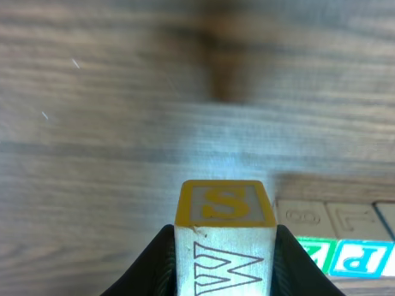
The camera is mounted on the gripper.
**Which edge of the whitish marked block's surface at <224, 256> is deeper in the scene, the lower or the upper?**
The lower edge

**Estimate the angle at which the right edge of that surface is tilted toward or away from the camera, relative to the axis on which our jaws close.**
Away from the camera by 1°

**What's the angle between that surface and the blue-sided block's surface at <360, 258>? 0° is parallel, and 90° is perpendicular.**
13°

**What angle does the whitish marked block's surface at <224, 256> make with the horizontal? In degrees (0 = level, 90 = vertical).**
15°

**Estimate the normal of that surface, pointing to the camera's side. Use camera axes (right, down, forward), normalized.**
[-0.06, 0.28, -0.96]

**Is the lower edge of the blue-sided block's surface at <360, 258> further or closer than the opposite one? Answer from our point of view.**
Further

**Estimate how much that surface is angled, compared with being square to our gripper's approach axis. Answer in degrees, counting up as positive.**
-1

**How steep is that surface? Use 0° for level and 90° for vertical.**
3°

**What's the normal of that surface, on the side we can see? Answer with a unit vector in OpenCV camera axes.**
[-0.13, 0.47, -0.87]

